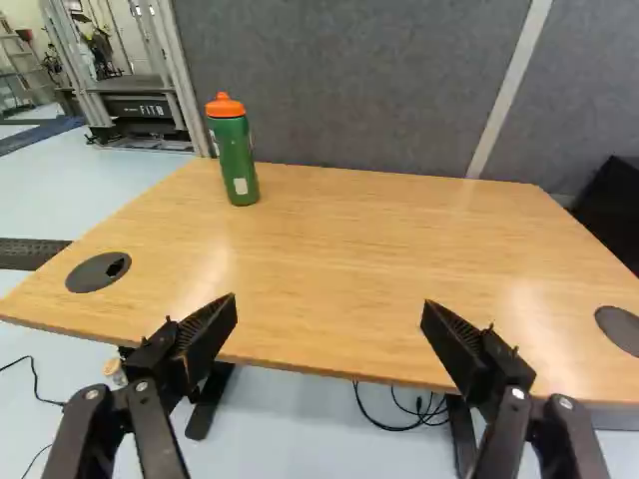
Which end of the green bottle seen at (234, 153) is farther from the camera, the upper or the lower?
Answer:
lower
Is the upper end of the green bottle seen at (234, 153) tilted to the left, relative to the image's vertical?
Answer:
yep
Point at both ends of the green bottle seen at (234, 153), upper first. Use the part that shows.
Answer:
(220, 92) and (245, 205)
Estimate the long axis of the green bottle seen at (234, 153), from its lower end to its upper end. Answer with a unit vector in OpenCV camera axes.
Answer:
(0.00, -0.80, -0.60)
